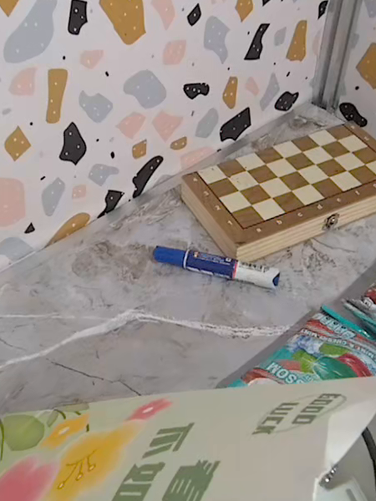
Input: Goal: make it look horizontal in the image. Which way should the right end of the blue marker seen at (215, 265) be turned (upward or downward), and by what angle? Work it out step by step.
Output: Ends: right (279, 280); left (153, 251)
Result: turn it 13° up
